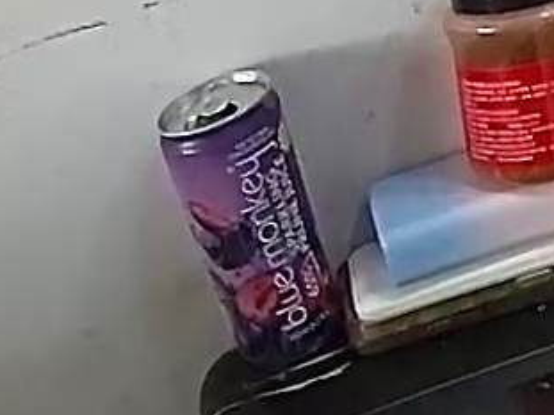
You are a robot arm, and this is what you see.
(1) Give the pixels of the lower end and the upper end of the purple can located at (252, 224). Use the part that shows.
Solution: (304, 366) and (206, 82)
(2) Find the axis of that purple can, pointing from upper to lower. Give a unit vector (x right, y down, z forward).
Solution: [0.31, 0.83, 0.47]
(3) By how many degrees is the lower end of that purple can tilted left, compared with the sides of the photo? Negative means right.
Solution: -19
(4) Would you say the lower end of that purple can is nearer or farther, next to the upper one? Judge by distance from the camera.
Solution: Farther.
